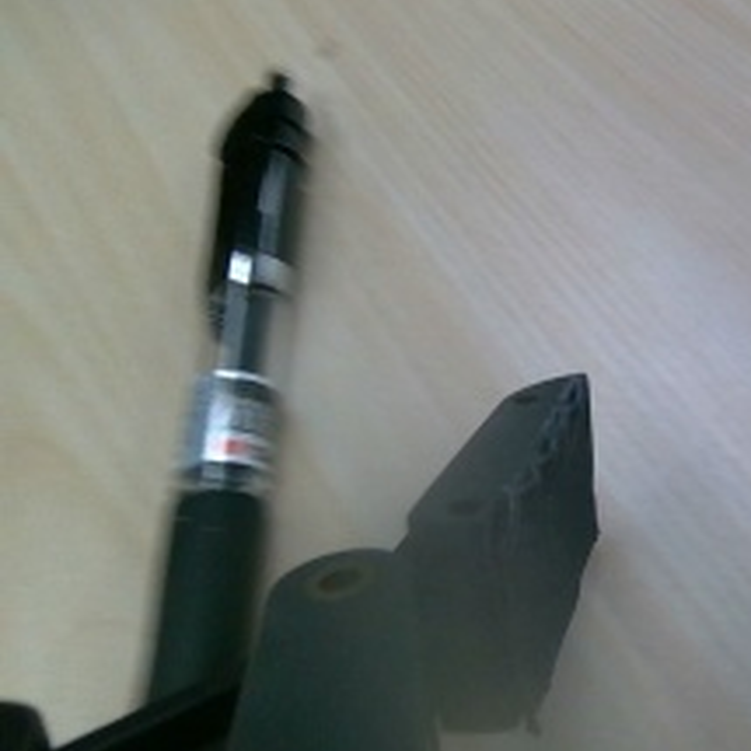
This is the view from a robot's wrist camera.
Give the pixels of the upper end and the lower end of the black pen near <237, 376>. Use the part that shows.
<273, 72> and <201, 691>
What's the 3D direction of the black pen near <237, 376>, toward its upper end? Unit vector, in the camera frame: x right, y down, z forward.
(0.01, -0.84, 0.54)
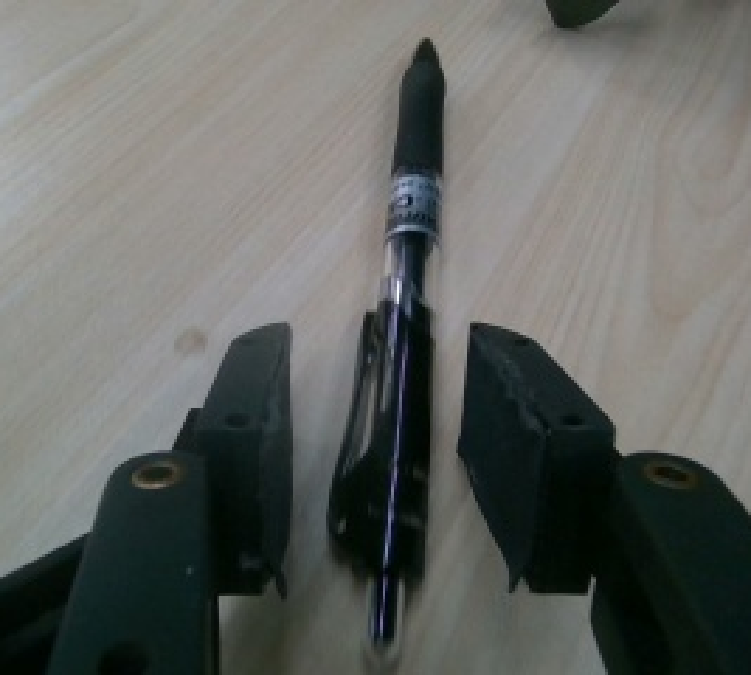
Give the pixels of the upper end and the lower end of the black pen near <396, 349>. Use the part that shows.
<430, 40> and <362, 659>
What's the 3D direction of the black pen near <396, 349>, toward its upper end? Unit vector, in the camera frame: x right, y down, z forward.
(0.11, -0.86, 0.50)
